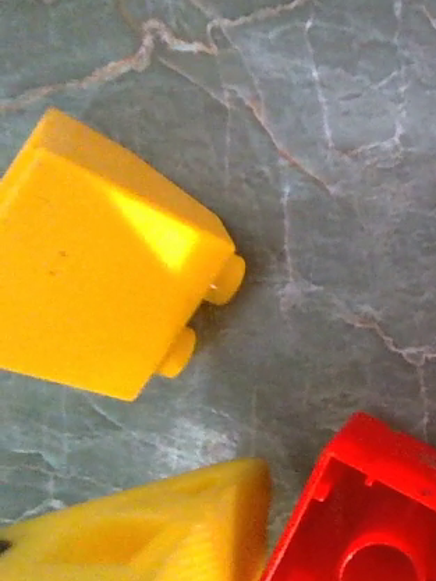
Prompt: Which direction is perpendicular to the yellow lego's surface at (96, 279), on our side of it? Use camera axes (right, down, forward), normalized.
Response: x=0.17, y=0.43, z=-0.89

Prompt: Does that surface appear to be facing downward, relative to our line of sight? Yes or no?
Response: Yes.

